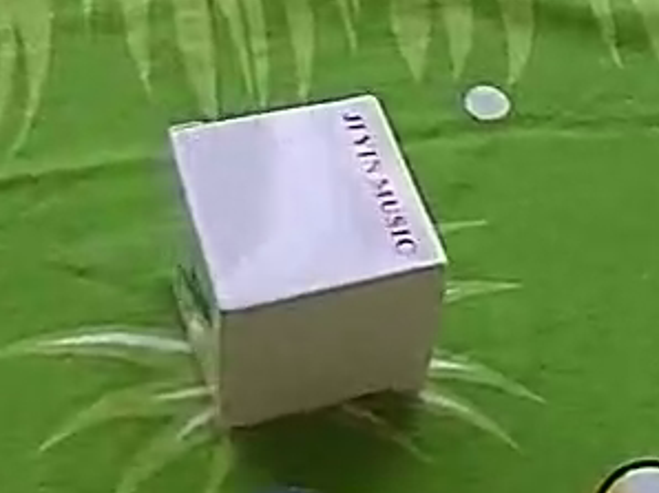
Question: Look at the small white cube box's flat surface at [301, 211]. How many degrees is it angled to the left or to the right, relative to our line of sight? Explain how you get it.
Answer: Normal (right, down, forward): x=0.08, y=-0.58, z=-0.81
Result: right by 5°

